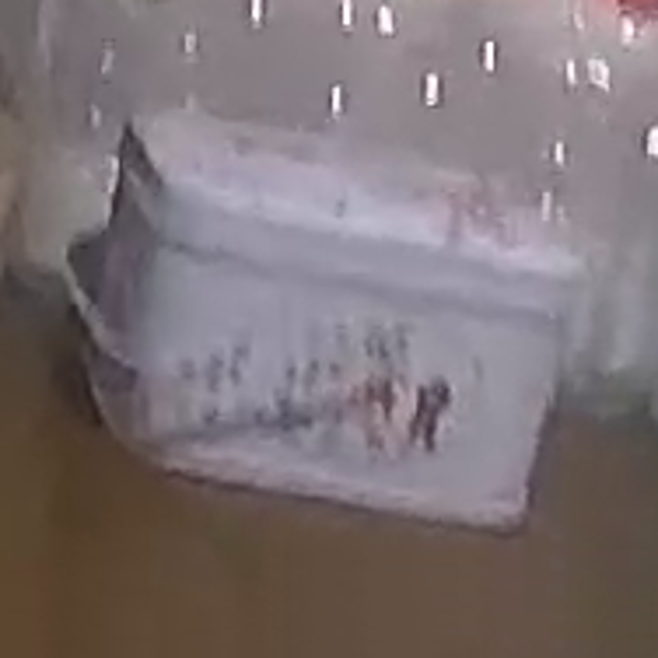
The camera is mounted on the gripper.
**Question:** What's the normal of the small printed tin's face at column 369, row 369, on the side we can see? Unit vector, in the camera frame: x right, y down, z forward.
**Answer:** [0.26, 0.31, -0.91]

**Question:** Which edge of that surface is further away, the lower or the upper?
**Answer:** Lower

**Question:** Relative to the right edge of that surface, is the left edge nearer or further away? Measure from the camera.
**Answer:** Nearer

